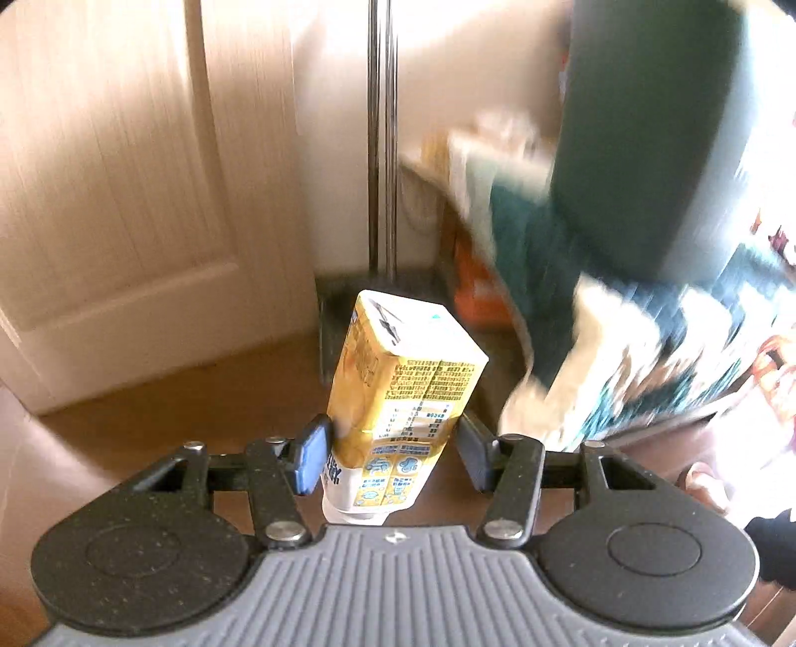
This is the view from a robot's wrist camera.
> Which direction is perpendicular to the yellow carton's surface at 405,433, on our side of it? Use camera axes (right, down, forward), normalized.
[0.25, 0.47, -0.85]
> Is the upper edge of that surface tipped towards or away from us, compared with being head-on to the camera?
Towards
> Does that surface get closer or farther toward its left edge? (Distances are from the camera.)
Closer
